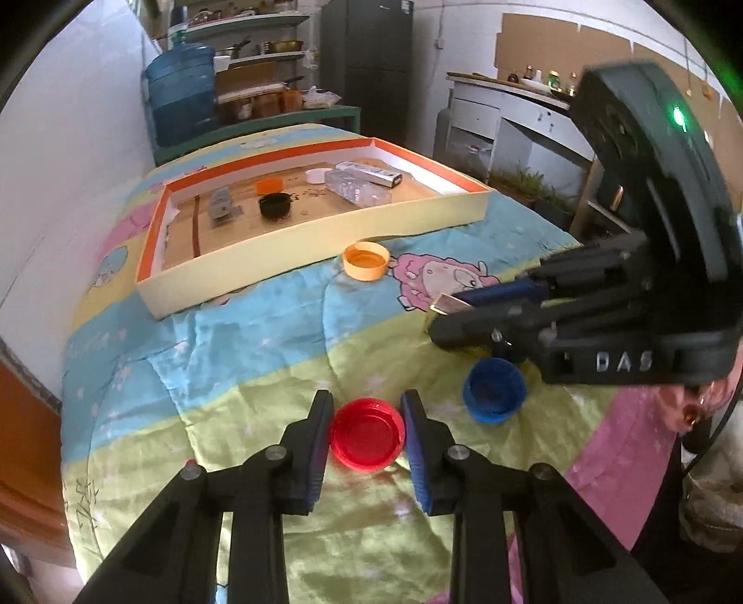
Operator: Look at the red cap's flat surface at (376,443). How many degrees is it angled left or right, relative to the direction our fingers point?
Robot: 4 degrees right.
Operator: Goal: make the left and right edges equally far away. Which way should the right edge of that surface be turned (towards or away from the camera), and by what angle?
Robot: Turn it 6 degrees towards the camera.
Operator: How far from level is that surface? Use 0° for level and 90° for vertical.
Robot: 18 degrees.
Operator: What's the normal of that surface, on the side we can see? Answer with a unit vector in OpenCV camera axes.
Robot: (0.08, -0.47, -0.88)
